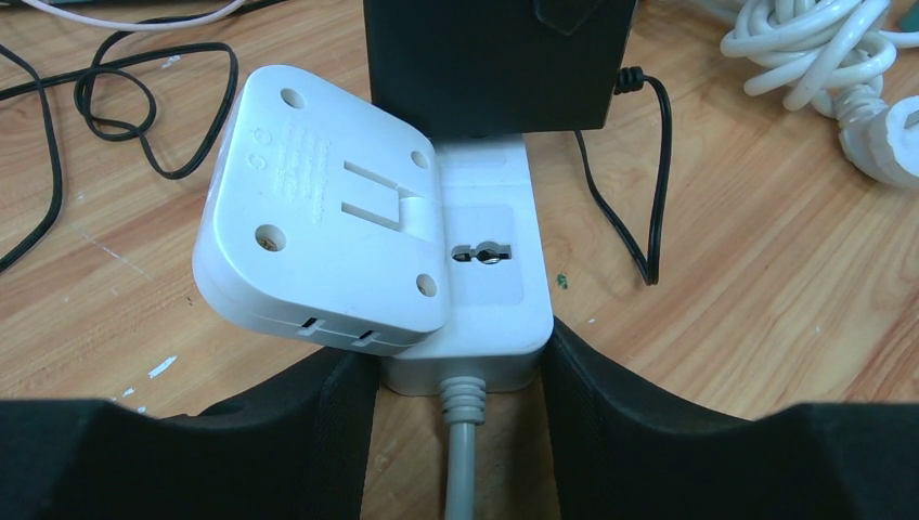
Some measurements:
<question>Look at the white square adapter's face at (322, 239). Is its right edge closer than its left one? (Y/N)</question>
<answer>N</answer>
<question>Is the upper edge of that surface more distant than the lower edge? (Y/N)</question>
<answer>Y</answer>
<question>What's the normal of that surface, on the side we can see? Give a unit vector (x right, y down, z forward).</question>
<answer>x=0.61, y=-0.47, z=-0.64</answer>
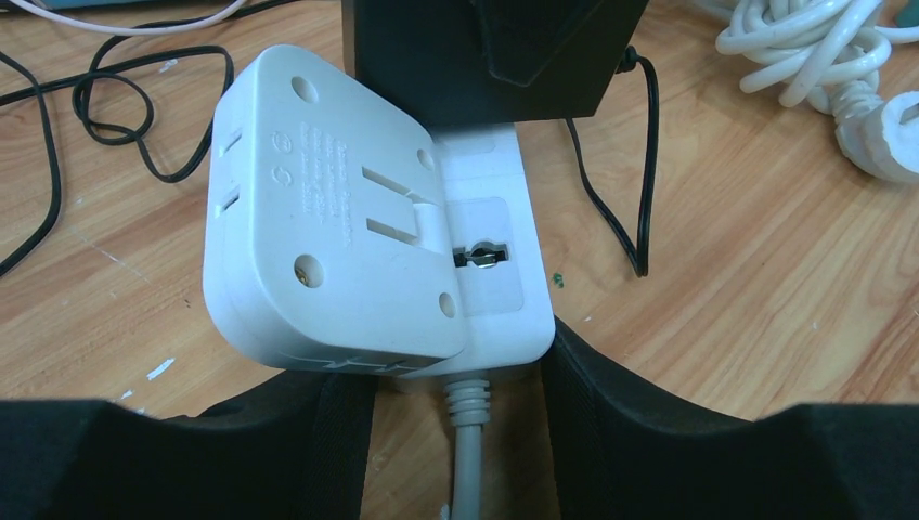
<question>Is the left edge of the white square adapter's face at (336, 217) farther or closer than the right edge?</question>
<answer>Closer.</answer>
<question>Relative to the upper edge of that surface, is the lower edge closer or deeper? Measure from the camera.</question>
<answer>Closer.</answer>
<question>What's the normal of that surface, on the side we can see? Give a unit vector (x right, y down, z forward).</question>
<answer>x=0.75, y=-0.39, z=-0.53</answer>
